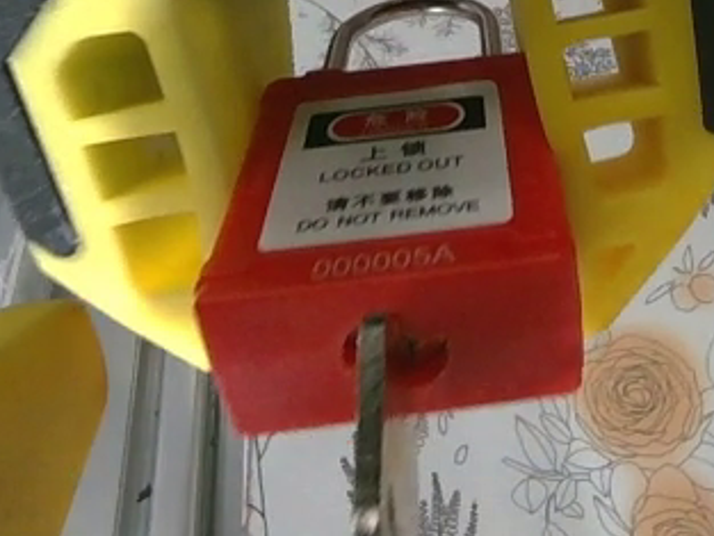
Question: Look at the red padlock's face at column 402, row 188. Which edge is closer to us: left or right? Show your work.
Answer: Normal (right, down, forward): (-0.19, -0.74, -0.65)
Result: right

